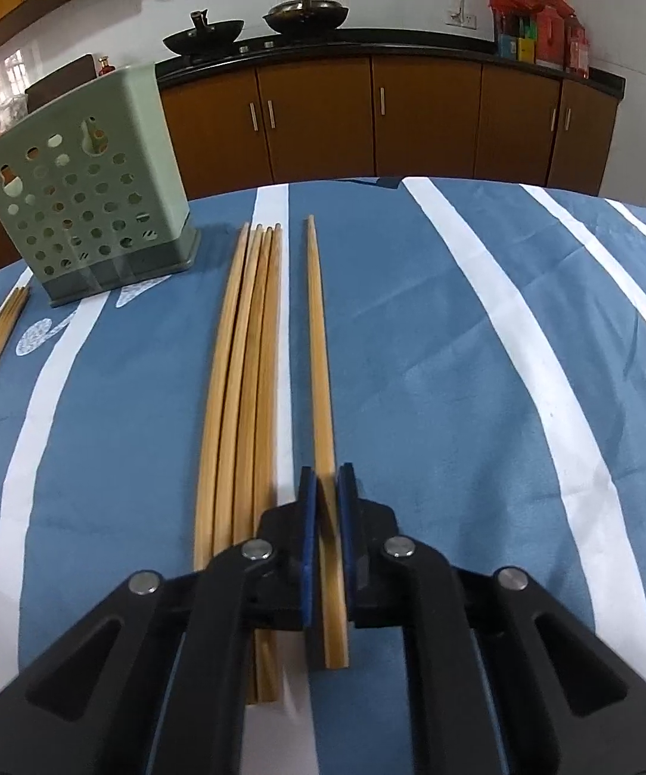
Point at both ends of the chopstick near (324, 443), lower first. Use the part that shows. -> (339, 668) and (310, 215)
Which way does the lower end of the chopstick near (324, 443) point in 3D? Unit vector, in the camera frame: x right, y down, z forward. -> (0.05, 0.80, -0.60)
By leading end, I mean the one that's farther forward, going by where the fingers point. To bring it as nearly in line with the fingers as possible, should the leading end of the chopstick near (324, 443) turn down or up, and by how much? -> turn it down by 38 deg
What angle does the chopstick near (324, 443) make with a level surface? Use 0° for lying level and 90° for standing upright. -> 0 deg
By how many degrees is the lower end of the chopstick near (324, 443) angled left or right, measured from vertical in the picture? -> right by 4 deg
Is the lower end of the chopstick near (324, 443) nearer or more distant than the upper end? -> nearer
